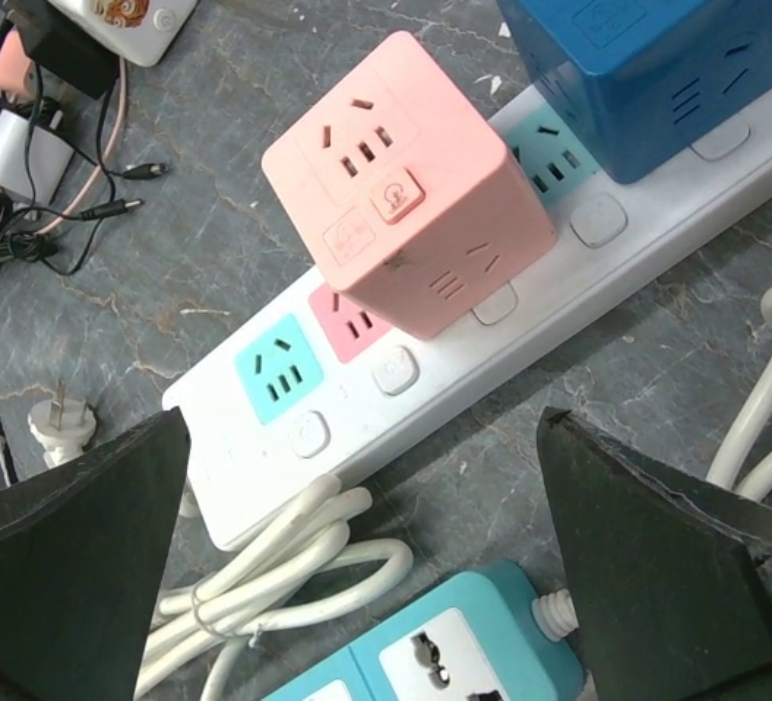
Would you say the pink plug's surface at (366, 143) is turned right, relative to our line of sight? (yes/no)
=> No
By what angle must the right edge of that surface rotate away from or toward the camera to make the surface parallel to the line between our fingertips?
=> Turn it 28° away from the camera
